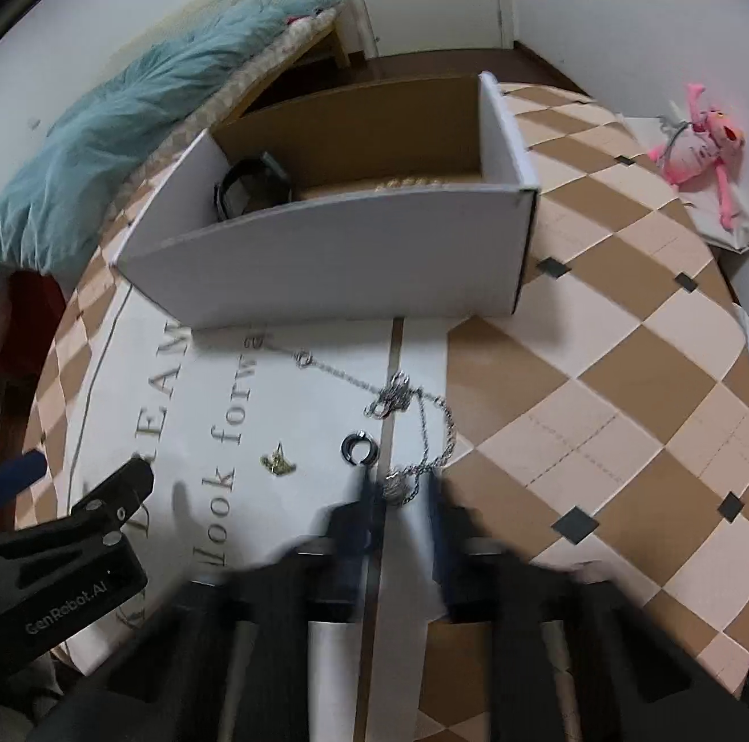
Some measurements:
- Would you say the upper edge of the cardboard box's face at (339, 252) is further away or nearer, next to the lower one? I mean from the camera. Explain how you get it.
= Normal (right, down, forward): (-0.08, 0.92, -0.38)
Result: nearer
